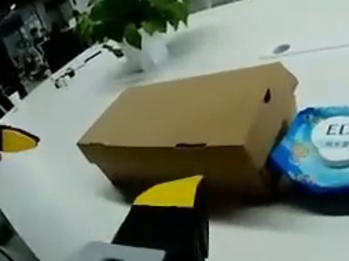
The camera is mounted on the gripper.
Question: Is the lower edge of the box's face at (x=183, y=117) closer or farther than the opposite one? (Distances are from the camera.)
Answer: Closer.

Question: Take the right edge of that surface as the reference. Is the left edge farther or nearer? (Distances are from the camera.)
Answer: Farther.

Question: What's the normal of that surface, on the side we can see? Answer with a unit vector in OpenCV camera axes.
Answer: (-0.47, -0.74, -0.49)

